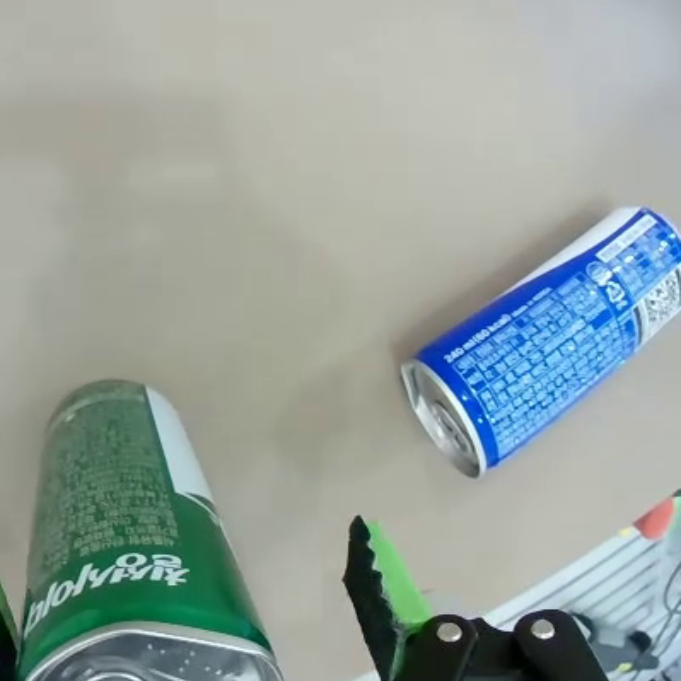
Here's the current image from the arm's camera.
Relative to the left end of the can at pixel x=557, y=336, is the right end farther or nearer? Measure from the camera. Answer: Farther.
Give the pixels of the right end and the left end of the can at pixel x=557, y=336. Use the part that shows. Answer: x=671, y=225 and x=432, y=439
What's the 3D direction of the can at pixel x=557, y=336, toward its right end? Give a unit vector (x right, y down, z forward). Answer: (0.79, -0.57, 0.20)
